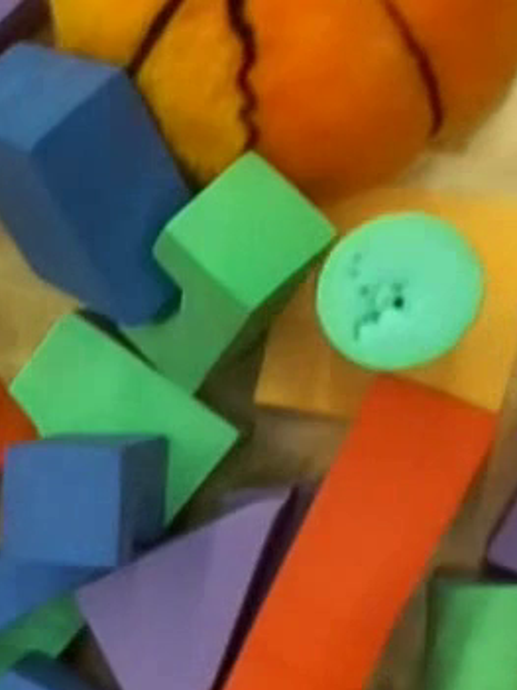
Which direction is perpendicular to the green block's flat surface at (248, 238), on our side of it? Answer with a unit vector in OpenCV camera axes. (0.10, -0.23, -0.97)
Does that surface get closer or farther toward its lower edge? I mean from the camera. Closer
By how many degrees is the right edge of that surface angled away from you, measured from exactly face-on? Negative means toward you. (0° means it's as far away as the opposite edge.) 5
